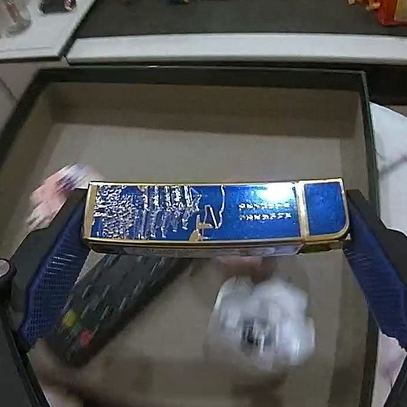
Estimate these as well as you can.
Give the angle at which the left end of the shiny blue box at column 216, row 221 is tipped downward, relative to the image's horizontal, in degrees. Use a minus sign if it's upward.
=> 1
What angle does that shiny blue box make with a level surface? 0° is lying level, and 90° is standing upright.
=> 6°.
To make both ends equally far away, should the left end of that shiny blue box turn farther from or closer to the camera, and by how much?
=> Turn it 2° closer to the camera.
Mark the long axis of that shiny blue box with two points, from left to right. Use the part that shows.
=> column 83, row 217 and column 348, row 214
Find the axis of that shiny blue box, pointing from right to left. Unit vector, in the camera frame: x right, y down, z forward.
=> x=-1.00, y=0.01, z=0.07
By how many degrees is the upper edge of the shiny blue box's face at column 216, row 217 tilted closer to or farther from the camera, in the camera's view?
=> 24° farther.
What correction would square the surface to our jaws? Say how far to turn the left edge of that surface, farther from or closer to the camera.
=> Turn it 3° closer to the camera.
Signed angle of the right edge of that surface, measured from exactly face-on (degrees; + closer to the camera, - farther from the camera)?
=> 3
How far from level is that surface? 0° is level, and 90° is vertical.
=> 6°.
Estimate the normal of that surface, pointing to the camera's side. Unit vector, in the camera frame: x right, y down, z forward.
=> x=-0.07, y=-0.45, z=-0.89
